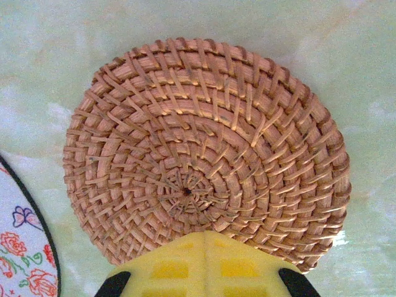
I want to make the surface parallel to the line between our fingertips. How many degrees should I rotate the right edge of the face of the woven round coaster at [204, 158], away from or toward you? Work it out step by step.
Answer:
Normal (right, down, forward): [-0.17, 0.31, -0.94]
Line between the fingertips: [1.00, -0.03, -0.02]
Result: Turn it away from me by 9°
